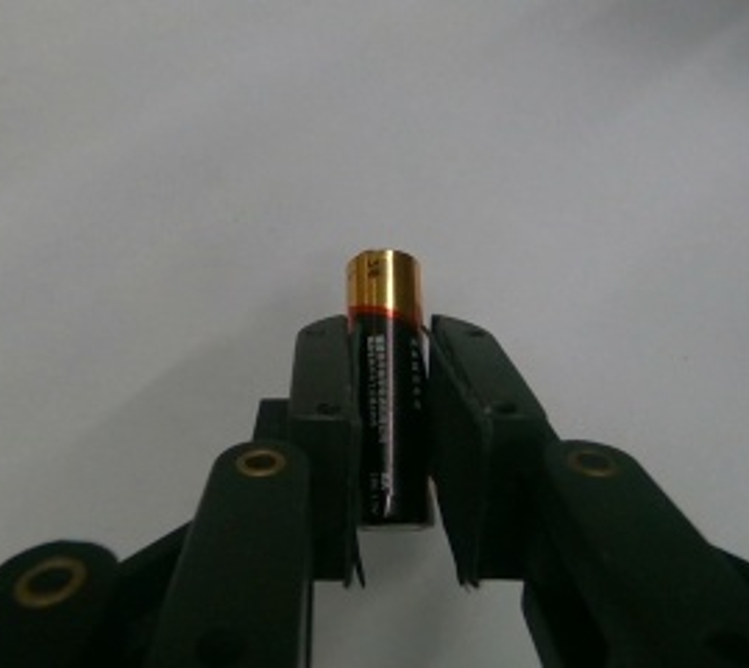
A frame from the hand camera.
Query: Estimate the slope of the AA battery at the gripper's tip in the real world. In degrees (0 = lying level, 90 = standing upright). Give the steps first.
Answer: Ends: lower (x=395, y=527); upper (x=386, y=250)
Axis, upper to lower (right, down, forward): [0.02, 0.93, -0.37]
Up: [0.16, -0.43, -0.89]
Result: 3°
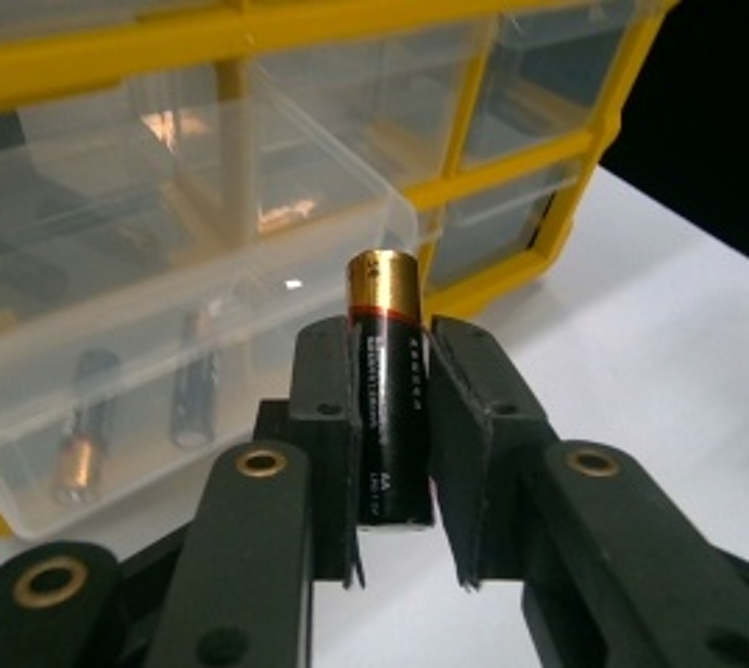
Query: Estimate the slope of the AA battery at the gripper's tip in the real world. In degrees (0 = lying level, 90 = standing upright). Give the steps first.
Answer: Ends: lower (x=401, y=525); upper (x=381, y=250)
Axis, upper to lower (right, down, forward): [0.05, 0.88, -0.48]
Up: [0.16, -0.67, -0.72]
Result: 13°
